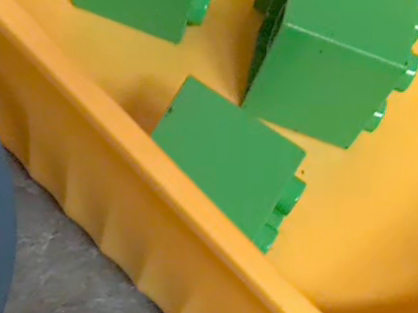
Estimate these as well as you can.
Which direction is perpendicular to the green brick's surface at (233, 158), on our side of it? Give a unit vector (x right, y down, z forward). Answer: x=0.25, y=-0.56, z=-0.79
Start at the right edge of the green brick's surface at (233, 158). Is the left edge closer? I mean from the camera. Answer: yes
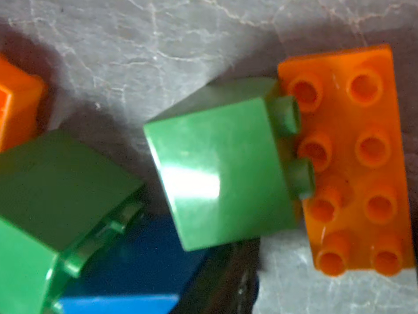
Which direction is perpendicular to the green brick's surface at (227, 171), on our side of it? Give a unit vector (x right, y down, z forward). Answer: x=-0.38, y=0.42, z=-0.82
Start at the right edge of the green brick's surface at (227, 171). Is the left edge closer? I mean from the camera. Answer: no
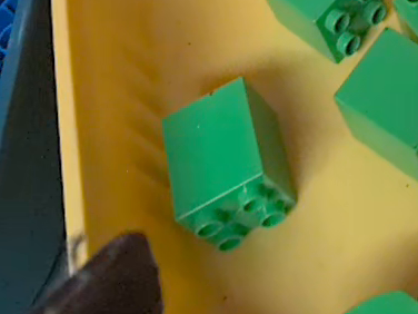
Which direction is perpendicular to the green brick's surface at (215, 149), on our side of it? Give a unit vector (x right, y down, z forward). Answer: x=-0.45, y=-0.38, z=-0.81
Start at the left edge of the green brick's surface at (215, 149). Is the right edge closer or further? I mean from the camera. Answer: closer
